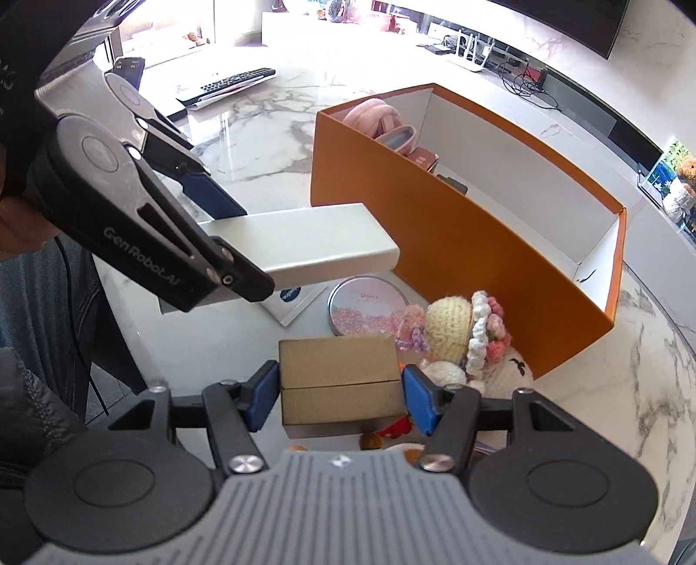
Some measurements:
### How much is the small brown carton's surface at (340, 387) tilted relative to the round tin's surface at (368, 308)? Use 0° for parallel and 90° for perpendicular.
1 degree

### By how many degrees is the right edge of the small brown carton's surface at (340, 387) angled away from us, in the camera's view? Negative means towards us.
4

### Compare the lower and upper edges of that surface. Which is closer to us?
lower

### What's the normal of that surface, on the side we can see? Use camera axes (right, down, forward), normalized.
[0.09, -0.55, -0.83]

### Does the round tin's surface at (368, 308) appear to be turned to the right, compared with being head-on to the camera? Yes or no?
yes

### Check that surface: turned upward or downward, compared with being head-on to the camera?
up

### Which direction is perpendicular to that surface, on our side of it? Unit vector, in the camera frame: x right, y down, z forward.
[0.11, -0.57, -0.82]

